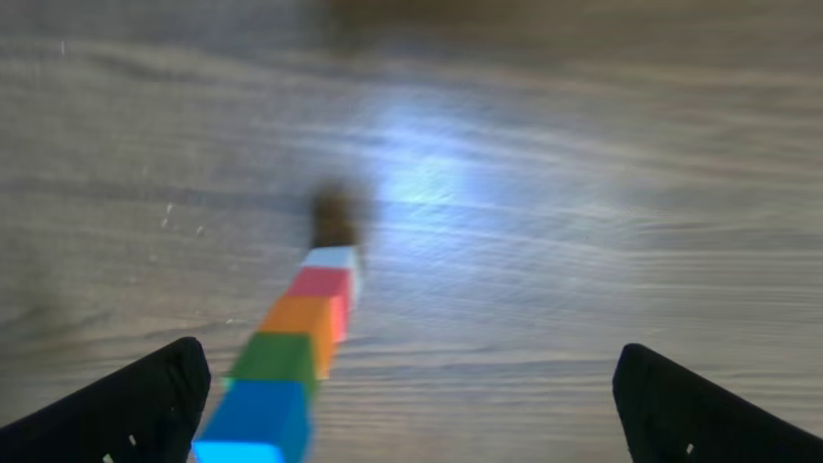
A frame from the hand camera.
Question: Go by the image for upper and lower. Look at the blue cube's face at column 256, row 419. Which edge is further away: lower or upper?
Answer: Upper.

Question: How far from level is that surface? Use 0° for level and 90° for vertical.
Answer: 90 degrees.

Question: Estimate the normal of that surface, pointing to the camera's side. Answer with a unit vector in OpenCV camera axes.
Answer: (-0.03, -0.91, -0.41)

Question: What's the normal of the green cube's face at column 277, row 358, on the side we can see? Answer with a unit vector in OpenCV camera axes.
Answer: (-0.05, -0.89, -0.44)

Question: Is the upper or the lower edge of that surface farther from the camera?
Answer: Upper.

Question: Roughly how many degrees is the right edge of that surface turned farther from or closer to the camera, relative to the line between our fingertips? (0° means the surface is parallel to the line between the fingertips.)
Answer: Closer by 4 degrees.

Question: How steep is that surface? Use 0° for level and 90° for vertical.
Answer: 88 degrees.

